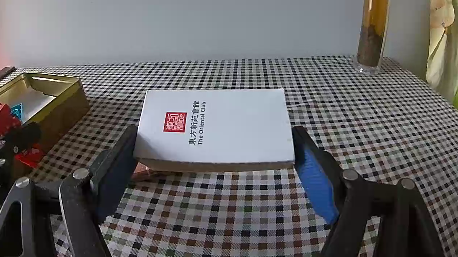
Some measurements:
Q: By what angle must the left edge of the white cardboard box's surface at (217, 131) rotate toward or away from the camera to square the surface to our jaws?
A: Turn it 4° toward the camera.
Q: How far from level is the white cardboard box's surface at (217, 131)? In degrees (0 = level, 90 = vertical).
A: 27°.
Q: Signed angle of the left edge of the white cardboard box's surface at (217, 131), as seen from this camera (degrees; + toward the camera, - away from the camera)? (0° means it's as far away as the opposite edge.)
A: -3
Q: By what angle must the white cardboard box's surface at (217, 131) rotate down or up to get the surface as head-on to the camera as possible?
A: Turn it 22° down.
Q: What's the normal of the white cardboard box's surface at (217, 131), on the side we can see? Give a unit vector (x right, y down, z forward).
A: [-0.01, -0.39, -0.92]
